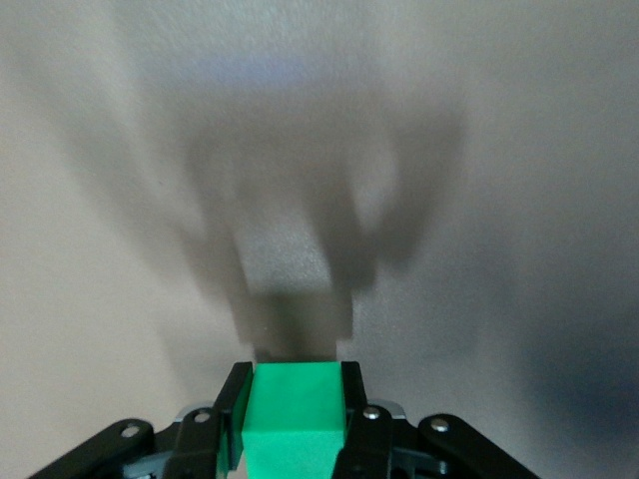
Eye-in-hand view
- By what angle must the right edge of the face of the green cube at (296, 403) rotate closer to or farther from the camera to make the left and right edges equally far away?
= turn it farther from the camera by 5°
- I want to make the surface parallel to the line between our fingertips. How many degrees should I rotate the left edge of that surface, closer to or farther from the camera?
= turn it closer to the camera by 1°
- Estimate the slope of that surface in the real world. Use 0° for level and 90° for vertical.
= 89°
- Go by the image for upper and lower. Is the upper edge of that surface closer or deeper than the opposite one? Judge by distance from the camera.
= deeper
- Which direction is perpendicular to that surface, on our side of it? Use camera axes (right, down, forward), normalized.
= x=-0.03, y=-0.91, z=-0.42
